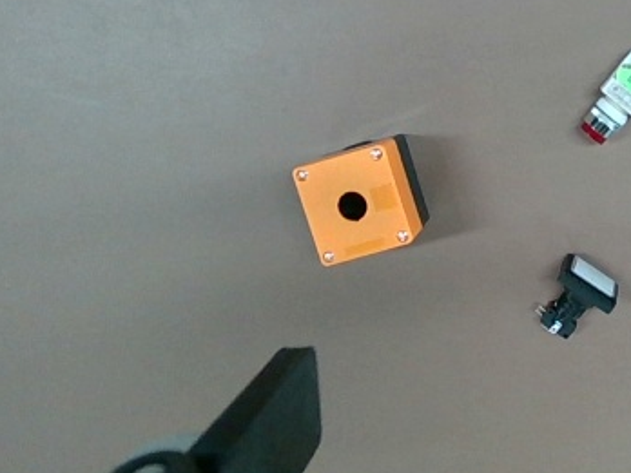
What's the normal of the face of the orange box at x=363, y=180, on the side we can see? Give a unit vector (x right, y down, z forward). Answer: (-0.32, 0.28, -0.90)
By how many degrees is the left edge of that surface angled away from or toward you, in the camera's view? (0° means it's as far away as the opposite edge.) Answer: away by 16 degrees
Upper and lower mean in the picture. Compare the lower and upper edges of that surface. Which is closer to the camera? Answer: upper
